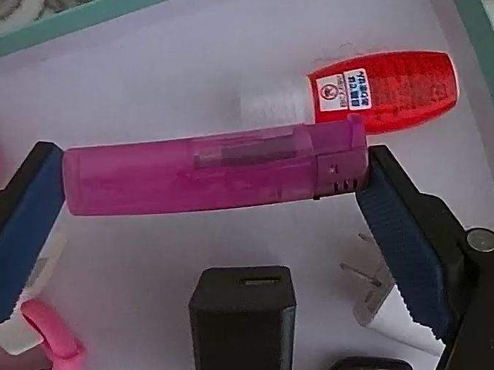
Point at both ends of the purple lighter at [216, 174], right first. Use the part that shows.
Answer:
[368, 151] and [62, 184]
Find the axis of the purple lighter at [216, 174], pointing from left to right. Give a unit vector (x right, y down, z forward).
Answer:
x=0.99, y=-0.11, z=-0.06
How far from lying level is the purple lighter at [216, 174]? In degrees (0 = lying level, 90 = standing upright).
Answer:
1 deg.
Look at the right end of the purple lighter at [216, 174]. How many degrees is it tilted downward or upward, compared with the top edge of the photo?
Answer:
Up by 6 deg.
